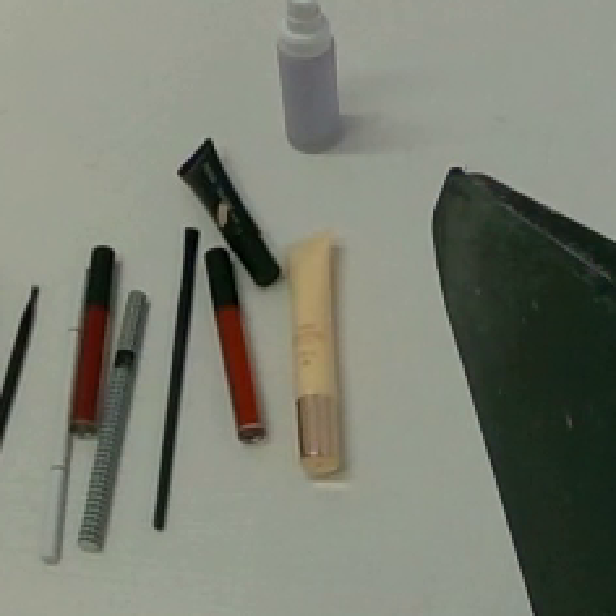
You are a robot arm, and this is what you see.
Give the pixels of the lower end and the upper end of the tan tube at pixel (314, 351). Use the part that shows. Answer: (323, 476) and (305, 233)
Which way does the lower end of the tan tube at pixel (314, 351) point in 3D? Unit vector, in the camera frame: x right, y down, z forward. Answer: x=0.04, y=0.82, z=-0.58
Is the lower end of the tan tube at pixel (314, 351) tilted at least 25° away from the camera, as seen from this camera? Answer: Nope.
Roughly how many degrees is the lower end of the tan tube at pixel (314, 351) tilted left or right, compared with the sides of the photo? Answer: Right by 4°.
